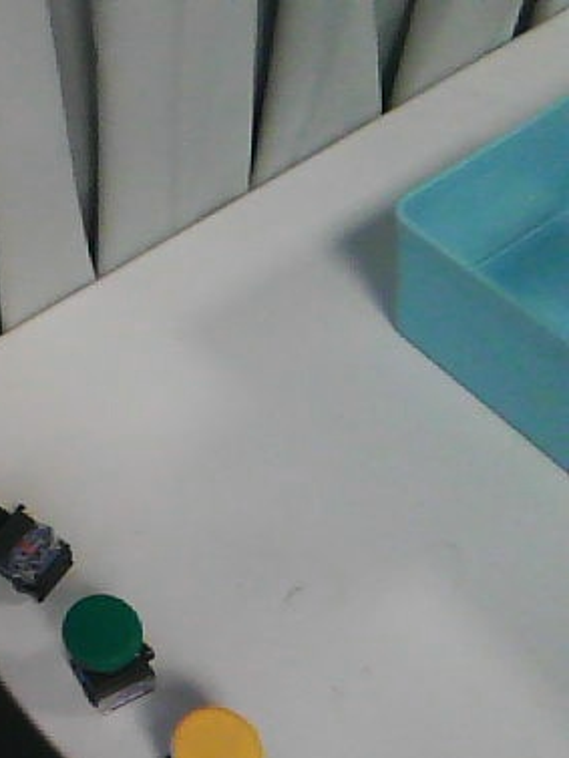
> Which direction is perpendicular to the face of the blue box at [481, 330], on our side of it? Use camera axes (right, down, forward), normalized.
x=-0.78, y=0.54, z=-0.32
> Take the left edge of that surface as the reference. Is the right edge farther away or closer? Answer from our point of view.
closer
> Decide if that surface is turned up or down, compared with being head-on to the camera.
down
